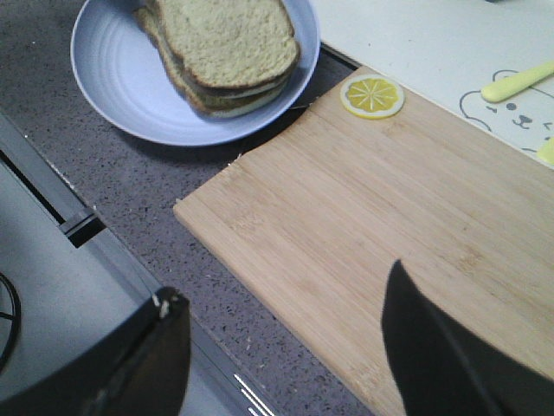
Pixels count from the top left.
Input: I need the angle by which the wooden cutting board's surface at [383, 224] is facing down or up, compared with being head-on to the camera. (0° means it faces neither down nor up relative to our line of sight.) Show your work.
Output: Normal (right, down, forward): x=-0.01, y=-0.56, z=-0.83
Result: 32° up
